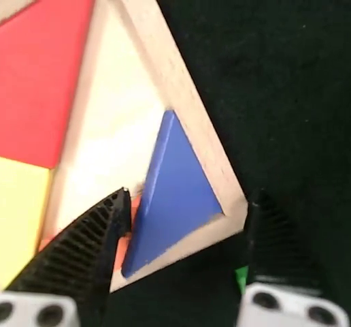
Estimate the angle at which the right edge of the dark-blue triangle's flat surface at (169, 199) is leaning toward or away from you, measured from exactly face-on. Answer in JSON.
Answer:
{"direction": "away", "degrees": 16}
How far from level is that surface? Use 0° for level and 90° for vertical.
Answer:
8°.
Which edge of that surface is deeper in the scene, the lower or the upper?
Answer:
Lower.
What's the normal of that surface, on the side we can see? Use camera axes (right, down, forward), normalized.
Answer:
(0.27, 0.30, -0.91)
